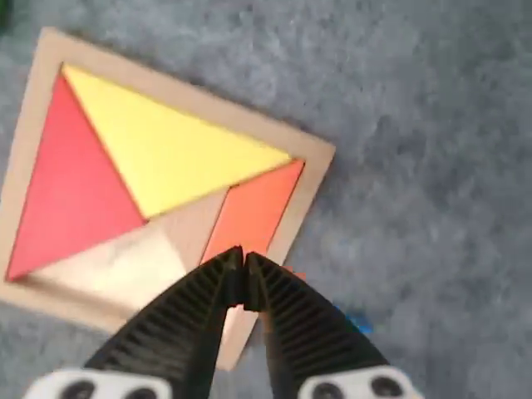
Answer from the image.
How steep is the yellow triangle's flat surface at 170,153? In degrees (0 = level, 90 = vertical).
1°
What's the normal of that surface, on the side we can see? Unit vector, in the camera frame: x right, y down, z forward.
[0.03, 0.24, -0.97]
